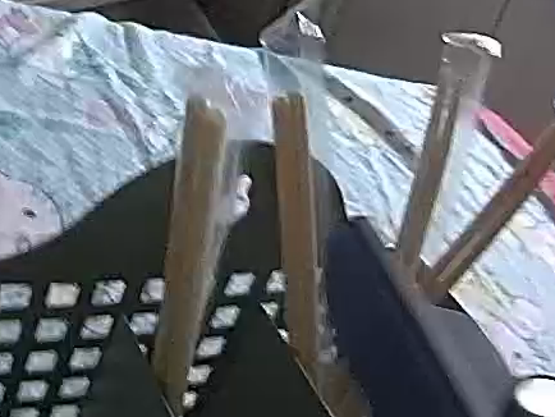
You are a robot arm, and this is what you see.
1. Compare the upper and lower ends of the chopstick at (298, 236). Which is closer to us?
The upper end
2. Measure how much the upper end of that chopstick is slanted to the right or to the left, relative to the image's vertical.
3° to the left
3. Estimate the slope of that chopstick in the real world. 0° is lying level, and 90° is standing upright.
61°
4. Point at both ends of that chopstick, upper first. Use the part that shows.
(287, 90) and (304, 381)
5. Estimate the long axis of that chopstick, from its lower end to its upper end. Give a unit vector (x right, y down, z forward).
x=-0.08, y=-0.91, z=-0.40
